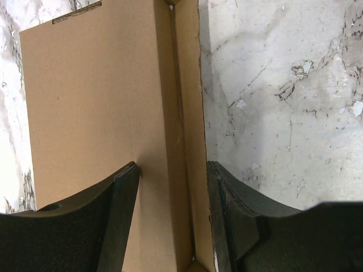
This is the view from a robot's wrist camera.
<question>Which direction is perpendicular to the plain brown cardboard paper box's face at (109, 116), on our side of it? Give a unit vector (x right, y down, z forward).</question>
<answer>x=-0.38, y=0.04, z=-0.92</answer>
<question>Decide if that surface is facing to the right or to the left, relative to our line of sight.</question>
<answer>to the left</answer>
